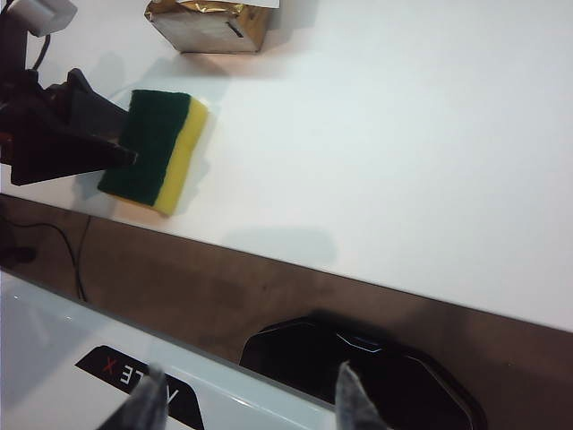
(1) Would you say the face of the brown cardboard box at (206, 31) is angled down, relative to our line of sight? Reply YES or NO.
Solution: YES
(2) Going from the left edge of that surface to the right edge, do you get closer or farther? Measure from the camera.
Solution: closer
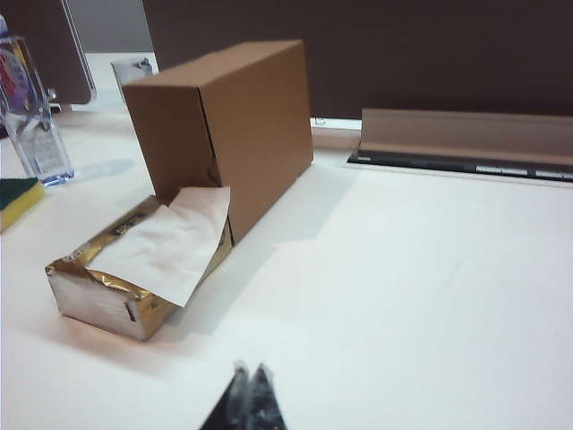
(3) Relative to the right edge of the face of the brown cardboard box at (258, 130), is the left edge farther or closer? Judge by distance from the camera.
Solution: closer
